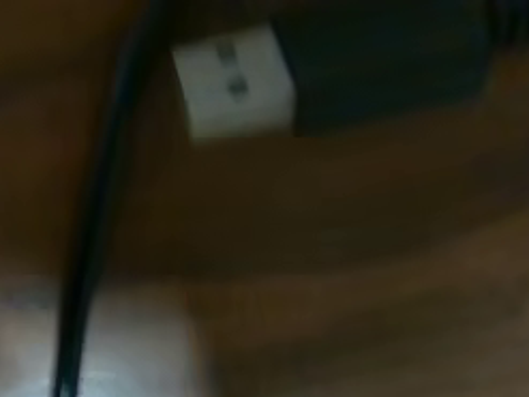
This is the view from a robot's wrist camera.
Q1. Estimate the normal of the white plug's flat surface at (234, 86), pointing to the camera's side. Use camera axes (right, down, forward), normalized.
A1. x=0.21, y=0.17, z=-0.96

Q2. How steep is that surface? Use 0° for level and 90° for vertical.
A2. 1°.

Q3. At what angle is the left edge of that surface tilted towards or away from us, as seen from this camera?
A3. 10° towards.

